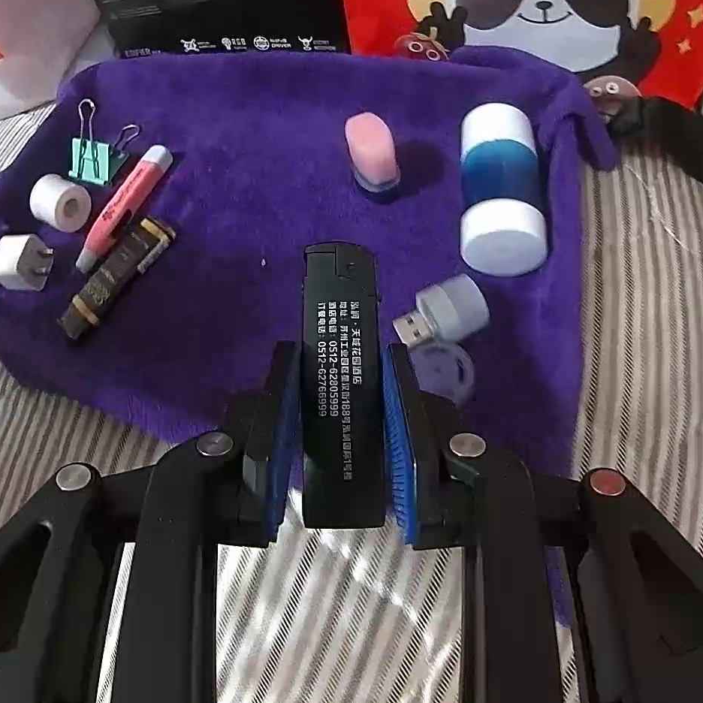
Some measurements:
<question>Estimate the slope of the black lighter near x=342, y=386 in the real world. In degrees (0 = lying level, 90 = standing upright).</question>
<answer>6 deg.</answer>
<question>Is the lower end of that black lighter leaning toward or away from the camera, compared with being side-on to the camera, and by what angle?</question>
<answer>Toward by 10 deg.</answer>
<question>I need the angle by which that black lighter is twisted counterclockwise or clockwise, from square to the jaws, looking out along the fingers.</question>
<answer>Counterclockwise by 1 deg.</answer>
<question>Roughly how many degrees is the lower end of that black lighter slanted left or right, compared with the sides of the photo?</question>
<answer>Right by 1 deg.</answer>
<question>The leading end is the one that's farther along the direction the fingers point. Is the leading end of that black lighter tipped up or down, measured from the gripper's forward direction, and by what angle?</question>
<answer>Up by 47 deg.</answer>
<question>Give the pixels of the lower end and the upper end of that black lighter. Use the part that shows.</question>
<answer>x=344, y=528 and x=339, y=242</answer>
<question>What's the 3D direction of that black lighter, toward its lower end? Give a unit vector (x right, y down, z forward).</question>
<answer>x=0.02, y=0.97, z=-0.24</answer>
